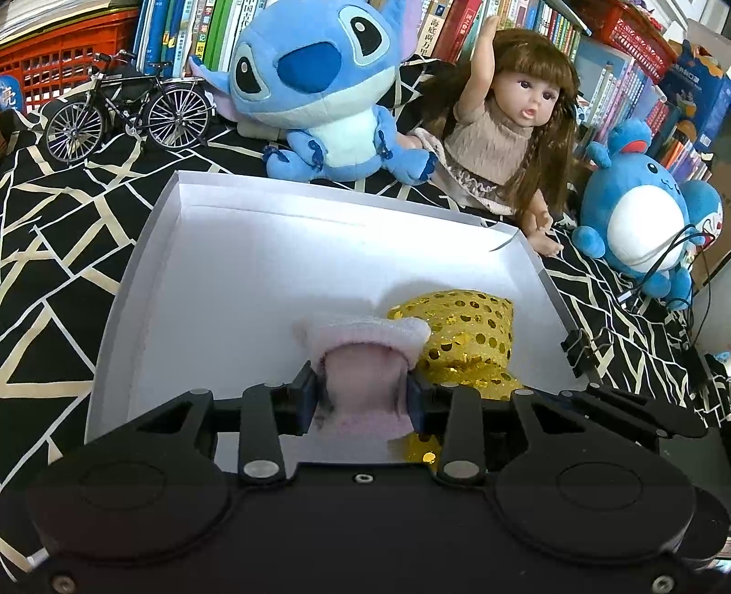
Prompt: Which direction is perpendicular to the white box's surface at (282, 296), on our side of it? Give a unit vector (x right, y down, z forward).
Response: [0.30, -0.60, -0.74]

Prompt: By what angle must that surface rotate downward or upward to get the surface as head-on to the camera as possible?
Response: turn it down by 37°

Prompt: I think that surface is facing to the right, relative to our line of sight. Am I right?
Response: yes

